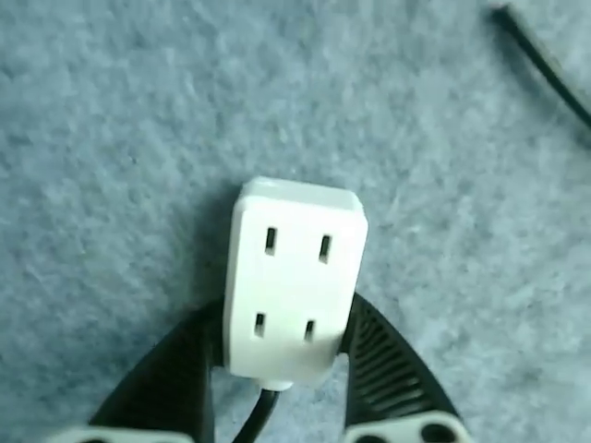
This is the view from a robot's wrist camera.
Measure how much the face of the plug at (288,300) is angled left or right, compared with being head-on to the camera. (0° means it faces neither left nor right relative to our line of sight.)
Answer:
Right by 1°
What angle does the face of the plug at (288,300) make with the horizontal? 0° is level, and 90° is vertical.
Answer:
3°
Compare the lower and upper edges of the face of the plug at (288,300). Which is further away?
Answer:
Lower
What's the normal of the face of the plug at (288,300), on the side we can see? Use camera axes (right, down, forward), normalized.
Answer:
(0.02, 0.42, -0.91)
